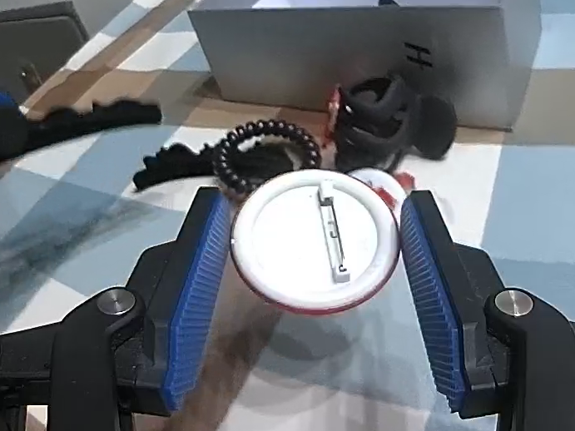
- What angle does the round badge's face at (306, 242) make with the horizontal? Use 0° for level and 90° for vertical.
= 26°
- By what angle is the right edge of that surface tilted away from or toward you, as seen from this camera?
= 2° away
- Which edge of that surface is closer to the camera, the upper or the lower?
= lower
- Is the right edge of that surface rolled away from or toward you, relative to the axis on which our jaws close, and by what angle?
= 3° away
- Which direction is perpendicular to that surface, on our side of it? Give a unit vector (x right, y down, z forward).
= x=0.01, y=-0.41, z=-0.91
